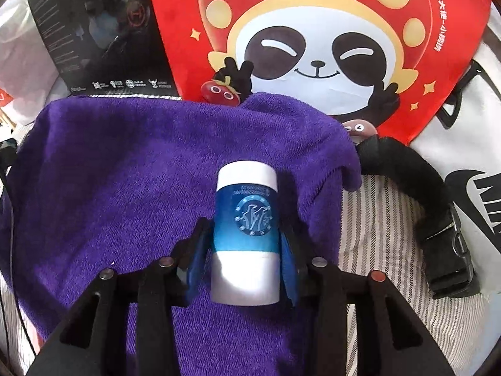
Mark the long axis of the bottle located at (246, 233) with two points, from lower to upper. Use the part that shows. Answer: (244, 305) and (247, 160)
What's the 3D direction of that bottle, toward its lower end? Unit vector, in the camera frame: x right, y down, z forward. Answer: (0.00, 0.93, -0.37)
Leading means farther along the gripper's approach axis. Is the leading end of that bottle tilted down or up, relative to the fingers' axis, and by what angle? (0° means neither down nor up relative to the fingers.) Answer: Up by 49°
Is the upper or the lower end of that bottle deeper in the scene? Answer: Upper
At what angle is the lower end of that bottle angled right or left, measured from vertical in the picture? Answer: Left by 1°
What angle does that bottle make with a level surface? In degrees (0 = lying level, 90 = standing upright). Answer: 1°
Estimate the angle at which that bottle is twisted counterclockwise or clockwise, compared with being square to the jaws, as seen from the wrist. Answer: Clockwise by 1°
